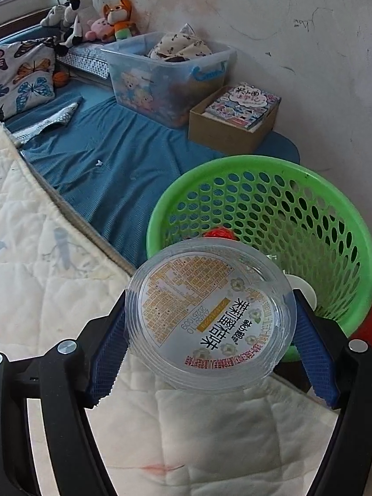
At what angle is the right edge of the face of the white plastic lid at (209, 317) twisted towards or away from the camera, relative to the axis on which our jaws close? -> 4 deg away
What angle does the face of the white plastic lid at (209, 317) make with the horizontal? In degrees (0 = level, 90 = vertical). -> 7 deg
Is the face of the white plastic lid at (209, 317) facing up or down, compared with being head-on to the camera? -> up
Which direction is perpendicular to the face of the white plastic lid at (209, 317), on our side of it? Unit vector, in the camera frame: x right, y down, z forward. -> (0.01, -0.62, -0.78)
